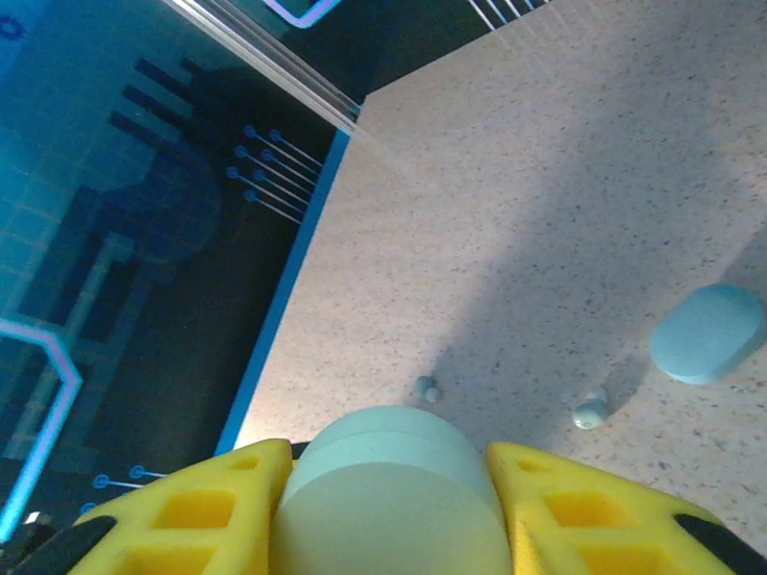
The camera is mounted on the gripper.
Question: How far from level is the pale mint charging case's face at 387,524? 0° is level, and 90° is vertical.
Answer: 51 degrees

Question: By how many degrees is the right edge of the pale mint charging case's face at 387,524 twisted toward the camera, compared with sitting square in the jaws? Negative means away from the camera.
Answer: 3

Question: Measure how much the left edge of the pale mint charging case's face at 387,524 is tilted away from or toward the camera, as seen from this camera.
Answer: 4 degrees away

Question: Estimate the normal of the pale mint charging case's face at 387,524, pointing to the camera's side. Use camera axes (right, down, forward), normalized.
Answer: [-0.07, -0.02, -1.00]

